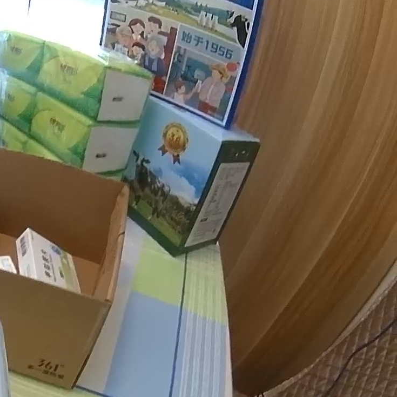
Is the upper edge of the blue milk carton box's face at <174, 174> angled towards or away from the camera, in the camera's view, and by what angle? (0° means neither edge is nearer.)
7° towards the camera

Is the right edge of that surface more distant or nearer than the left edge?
nearer

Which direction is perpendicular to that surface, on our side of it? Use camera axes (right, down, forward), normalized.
x=-0.55, y=0.12, z=-0.83

